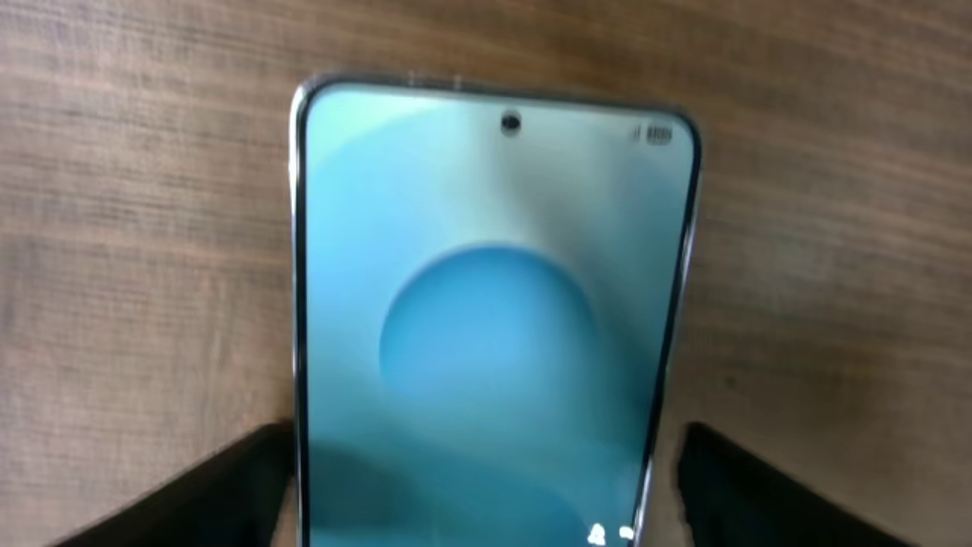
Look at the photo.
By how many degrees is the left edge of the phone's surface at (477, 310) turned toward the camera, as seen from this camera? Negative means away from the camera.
5
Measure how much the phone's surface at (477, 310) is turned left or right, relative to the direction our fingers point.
Right by 6°.
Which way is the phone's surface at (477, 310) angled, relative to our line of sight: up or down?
Down.
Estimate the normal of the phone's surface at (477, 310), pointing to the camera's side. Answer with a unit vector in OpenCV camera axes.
[0.11, 0.21, -0.97]
